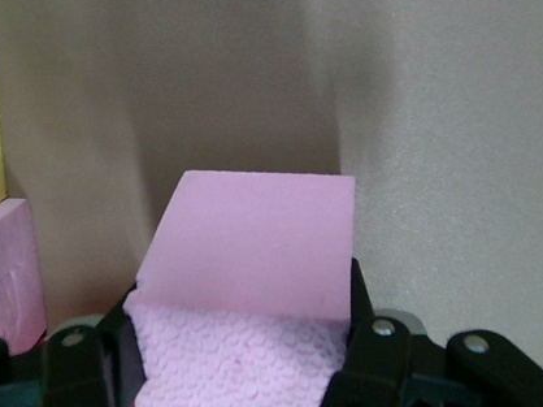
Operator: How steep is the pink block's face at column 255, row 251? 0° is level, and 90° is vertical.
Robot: 77 deg
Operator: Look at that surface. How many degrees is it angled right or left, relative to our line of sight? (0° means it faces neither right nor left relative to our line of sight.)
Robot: Left by 4 deg
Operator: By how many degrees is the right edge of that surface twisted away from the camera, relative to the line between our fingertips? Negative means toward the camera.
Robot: -1
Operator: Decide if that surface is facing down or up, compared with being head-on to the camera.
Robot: Up
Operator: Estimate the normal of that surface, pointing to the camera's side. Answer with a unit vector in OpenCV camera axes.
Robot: (-0.03, -0.81, -0.59)
